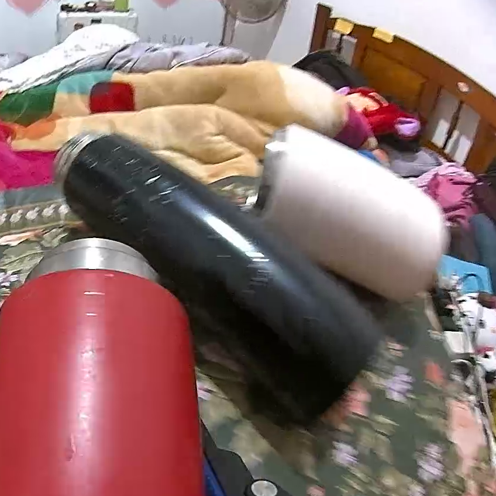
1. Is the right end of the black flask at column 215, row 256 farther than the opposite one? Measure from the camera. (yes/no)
no
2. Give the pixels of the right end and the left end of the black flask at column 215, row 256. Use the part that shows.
column 348, row 387 and column 64, row 145
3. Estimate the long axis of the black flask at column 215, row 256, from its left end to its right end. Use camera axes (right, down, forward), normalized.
[0.76, 0.60, -0.26]
